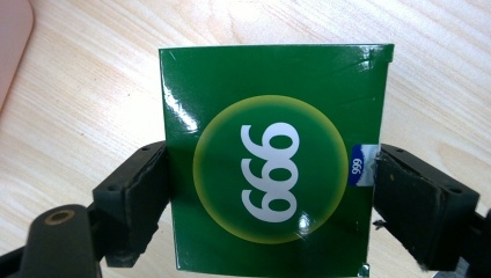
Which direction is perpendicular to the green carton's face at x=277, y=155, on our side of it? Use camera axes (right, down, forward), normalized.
x=-0.11, y=0.21, z=-0.97

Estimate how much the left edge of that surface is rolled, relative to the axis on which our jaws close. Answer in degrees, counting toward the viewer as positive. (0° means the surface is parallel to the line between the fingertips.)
-7

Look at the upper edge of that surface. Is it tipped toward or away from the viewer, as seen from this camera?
Toward

